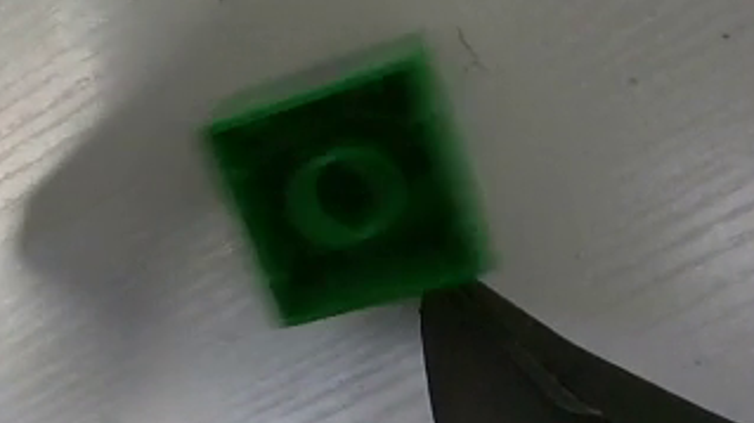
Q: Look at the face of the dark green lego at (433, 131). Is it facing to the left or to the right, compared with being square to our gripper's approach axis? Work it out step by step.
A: Normal (right, down, forward): (-0.07, 0.20, -0.98)
Fingers: (-0.09, -0.79, 0.60)
Result: To the left
